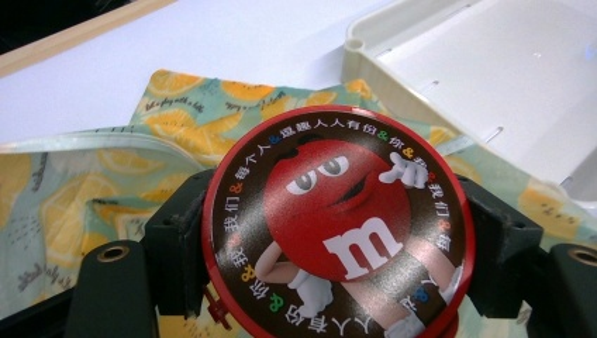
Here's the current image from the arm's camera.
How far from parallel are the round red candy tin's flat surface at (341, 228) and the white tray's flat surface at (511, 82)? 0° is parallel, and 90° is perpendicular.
8 degrees.
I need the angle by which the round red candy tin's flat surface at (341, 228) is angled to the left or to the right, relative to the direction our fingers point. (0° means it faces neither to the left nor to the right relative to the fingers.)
4 degrees right.
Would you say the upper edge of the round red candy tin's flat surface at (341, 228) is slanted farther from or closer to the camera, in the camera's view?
Farther.
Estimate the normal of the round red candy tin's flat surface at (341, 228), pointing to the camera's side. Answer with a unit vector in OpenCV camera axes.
x=0.05, y=-0.40, z=-0.91
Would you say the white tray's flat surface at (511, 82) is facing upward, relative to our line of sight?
Yes.
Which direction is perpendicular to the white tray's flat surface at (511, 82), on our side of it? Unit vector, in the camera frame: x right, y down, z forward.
x=-0.03, y=-0.51, z=-0.86
